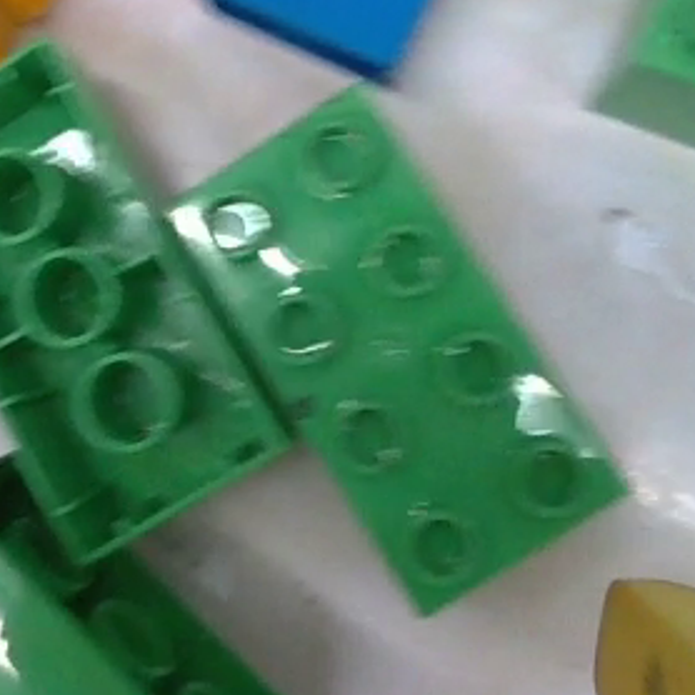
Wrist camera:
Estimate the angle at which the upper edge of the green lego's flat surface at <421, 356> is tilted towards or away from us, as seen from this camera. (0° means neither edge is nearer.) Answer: Towards by 2 deg
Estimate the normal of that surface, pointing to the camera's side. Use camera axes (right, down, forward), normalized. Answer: [-0.05, 0.02, -1.00]
